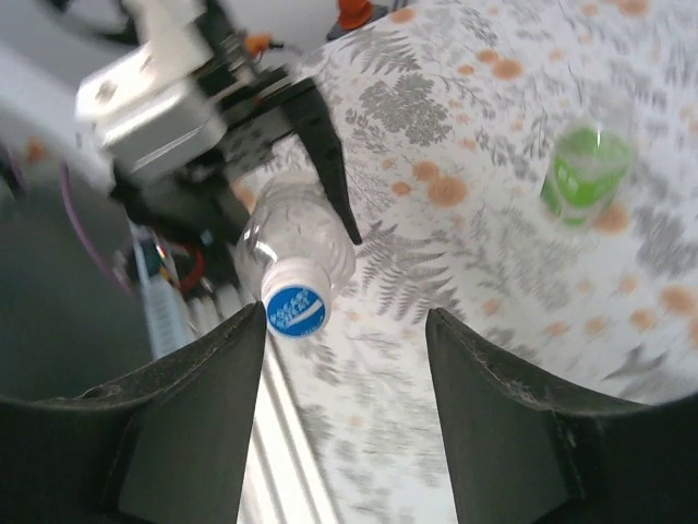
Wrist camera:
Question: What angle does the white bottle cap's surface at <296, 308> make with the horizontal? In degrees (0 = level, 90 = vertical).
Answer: 50 degrees

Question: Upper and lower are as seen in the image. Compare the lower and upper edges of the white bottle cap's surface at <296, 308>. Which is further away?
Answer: lower

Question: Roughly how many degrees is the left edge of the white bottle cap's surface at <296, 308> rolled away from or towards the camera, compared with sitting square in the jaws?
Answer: 9 degrees towards

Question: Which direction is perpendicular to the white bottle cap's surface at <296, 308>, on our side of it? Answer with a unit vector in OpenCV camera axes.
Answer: x=0.15, y=0.29, z=-0.94

